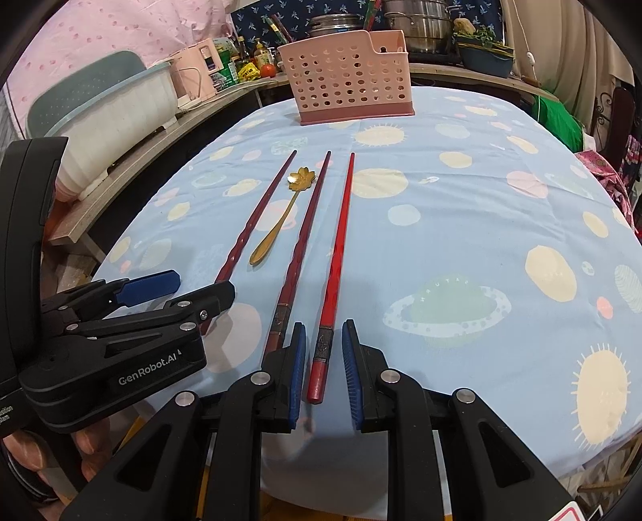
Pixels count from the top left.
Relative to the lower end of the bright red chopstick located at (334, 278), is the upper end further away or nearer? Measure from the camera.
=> further away
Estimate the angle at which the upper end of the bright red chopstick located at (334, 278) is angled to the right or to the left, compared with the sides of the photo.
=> to the right by 9 degrees
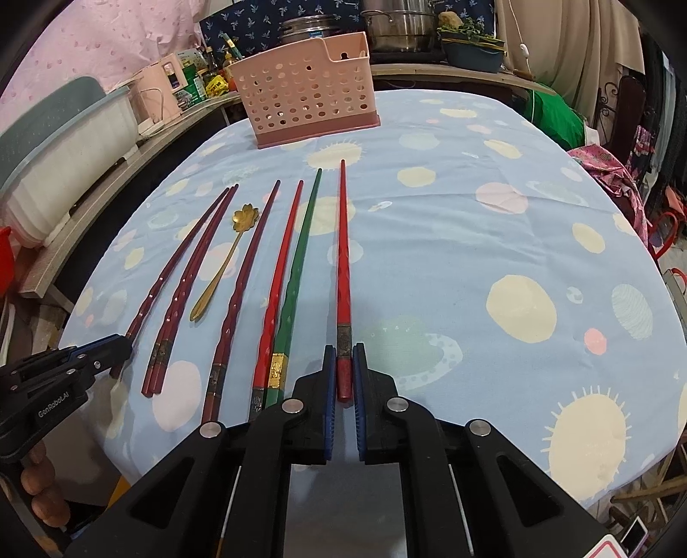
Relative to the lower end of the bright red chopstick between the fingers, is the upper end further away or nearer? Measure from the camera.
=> further away
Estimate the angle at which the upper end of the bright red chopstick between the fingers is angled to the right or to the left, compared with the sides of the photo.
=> 0 degrees
